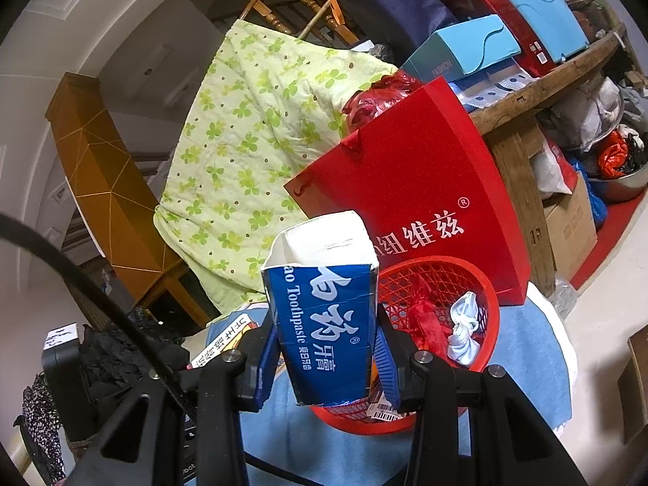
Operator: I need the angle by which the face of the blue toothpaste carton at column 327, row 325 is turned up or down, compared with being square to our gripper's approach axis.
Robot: Down by 6°
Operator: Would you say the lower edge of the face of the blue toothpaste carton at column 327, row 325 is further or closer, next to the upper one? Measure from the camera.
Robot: Further
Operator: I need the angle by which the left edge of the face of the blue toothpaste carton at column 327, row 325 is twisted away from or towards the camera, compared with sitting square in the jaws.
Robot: Towards by 1°
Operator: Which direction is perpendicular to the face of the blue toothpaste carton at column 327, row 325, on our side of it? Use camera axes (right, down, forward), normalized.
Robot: [0.02, 0.36, -0.93]
